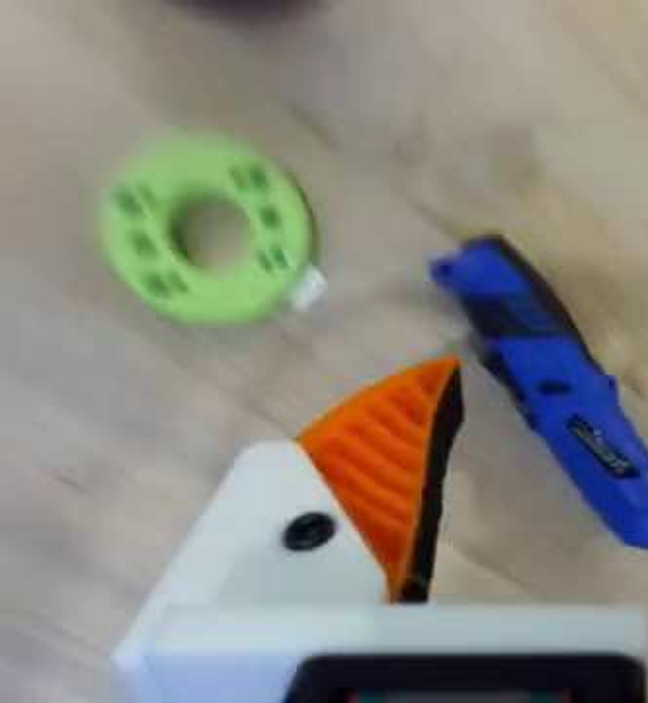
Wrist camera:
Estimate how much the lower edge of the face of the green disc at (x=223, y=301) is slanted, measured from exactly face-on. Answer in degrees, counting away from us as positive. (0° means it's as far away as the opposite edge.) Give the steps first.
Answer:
Normal (right, down, forward): (-0.09, 0.11, -0.99)
Result: 3
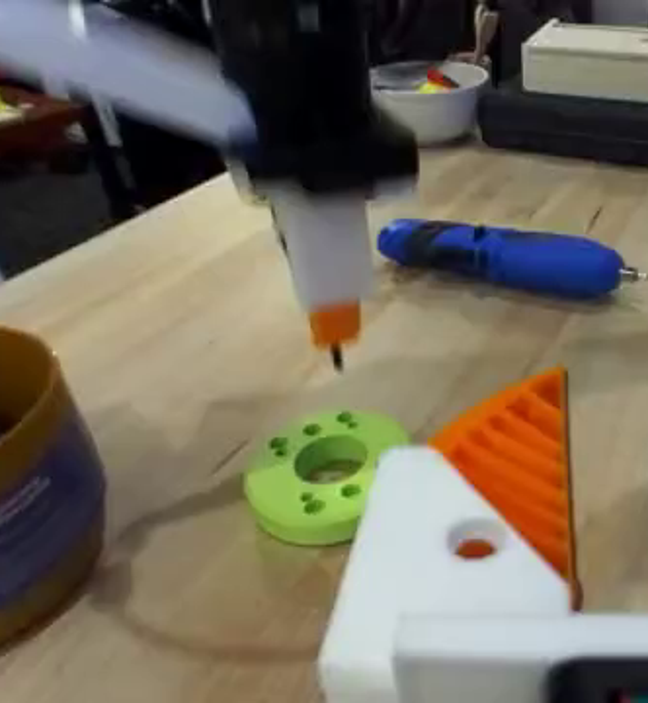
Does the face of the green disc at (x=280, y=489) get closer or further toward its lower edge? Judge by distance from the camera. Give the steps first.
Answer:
Normal (right, down, forward): (-0.19, -0.81, -0.55)
Result: closer
